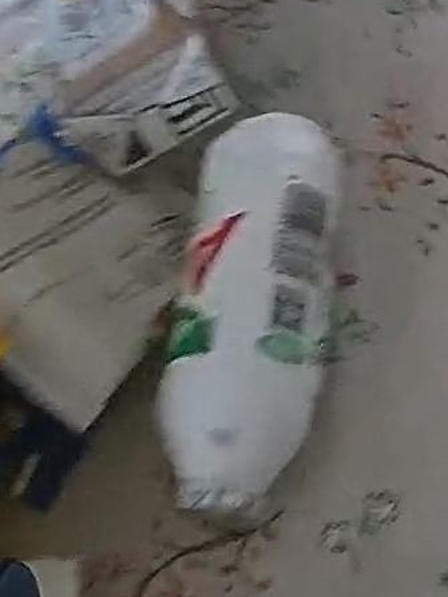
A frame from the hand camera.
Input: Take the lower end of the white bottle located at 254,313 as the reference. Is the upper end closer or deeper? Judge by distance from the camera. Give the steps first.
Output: Ends: upper 290,113; lower 223,515
Axis, lower to upper (right, down, forward): x=0.17, y=-0.90, z=0.40
Result: deeper
